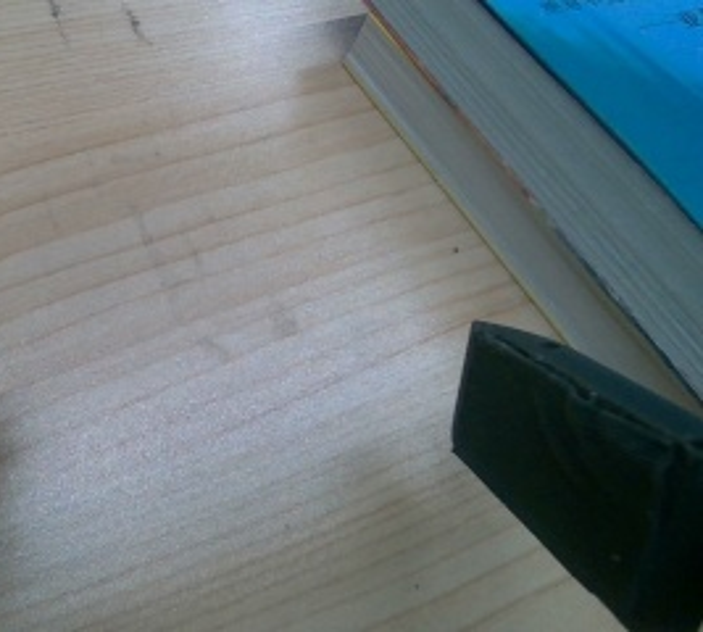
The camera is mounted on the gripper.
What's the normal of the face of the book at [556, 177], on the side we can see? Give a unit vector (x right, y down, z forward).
(-0.79, 0.28, -0.55)
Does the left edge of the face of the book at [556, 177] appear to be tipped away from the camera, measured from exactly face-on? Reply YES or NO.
YES
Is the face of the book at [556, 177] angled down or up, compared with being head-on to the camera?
Down
